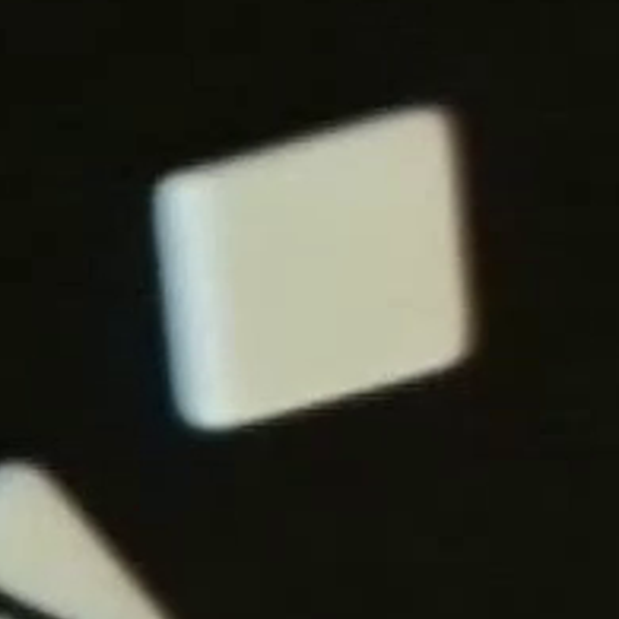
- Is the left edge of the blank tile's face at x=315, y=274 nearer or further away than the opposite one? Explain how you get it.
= Normal (right, down, forward): x=0.57, y=0.14, z=-0.81
Result: nearer
